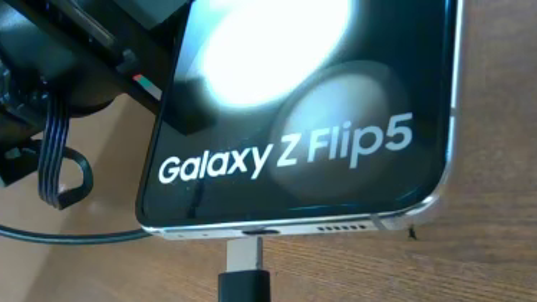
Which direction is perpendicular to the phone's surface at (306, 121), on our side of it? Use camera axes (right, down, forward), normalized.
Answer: x=-0.51, y=-0.48, z=-0.72
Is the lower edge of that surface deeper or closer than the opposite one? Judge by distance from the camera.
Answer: Closer.
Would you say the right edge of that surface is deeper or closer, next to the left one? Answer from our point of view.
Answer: Closer.
